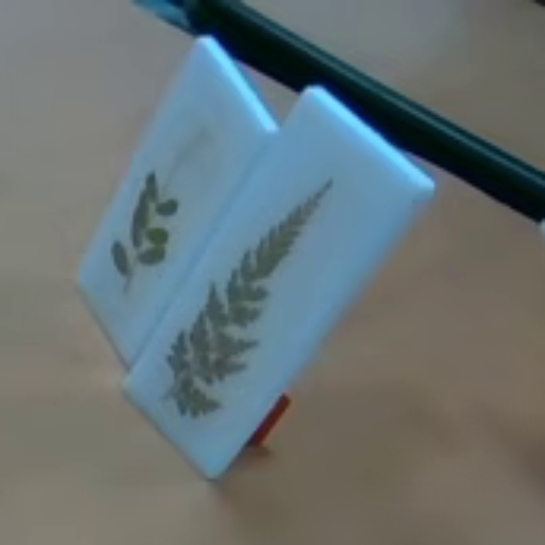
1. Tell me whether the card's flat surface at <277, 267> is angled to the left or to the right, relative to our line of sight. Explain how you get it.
Normal (right, down, forward): x=-0.67, y=-0.06, z=-0.74
Result: Left.
